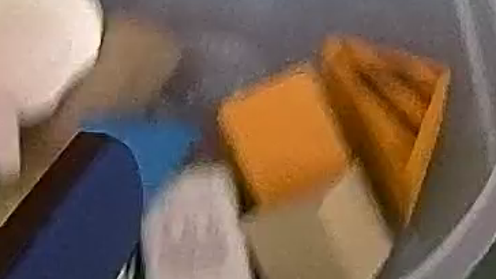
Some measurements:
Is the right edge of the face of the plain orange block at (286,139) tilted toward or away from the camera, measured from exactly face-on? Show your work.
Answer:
Normal (right, down, forward): (0.18, 0.04, -0.98)
Result: Away from the camera.
